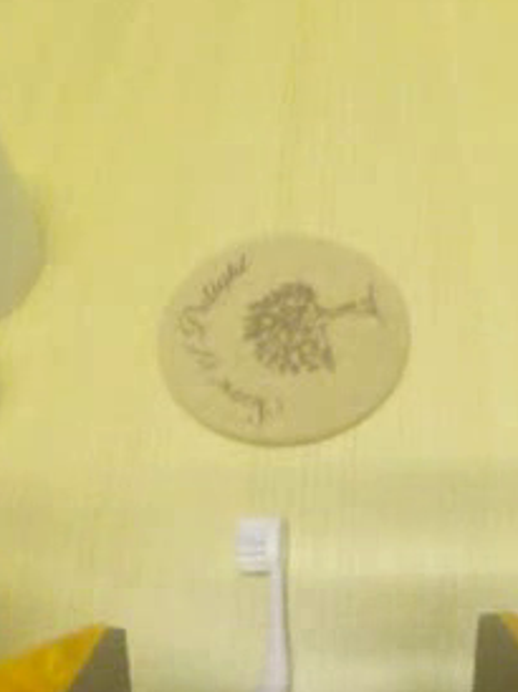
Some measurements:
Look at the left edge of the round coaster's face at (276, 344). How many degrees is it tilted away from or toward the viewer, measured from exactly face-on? Away by 4 degrees.
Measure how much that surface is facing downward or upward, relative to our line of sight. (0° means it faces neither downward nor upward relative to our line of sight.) Up by 31 degrees.
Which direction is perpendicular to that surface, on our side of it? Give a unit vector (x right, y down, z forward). x=-0.07, y=-0.51, z=-0.86
